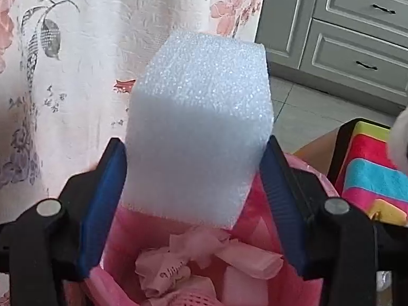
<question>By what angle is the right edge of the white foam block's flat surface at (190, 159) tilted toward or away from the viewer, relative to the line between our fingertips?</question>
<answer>6° toward</answer>
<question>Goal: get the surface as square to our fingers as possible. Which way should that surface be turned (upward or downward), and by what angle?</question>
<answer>turn it 4° up</answer>
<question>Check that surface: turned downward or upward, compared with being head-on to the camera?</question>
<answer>down</answer>
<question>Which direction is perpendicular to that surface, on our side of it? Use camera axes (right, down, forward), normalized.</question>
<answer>[-0.06, 0.57, -0.82]</answer>
